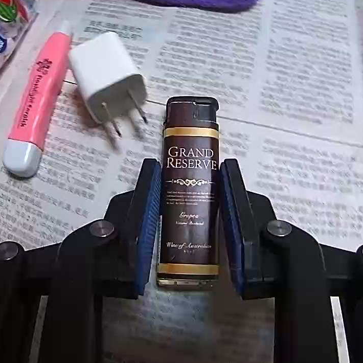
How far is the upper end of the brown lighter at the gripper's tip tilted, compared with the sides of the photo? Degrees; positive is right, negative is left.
2

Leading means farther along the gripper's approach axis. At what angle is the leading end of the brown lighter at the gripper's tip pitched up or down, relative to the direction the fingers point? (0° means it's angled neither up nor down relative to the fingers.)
Up by 44 deg.

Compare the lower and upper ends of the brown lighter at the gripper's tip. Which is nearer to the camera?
Lower.

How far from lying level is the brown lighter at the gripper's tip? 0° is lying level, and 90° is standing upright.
1 deg.

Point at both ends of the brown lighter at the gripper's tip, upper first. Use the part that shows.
(x=191, y=96) and (x=185, y=289)

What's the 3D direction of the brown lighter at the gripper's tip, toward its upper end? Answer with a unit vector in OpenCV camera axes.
(0.04, -0.97, 0.25)

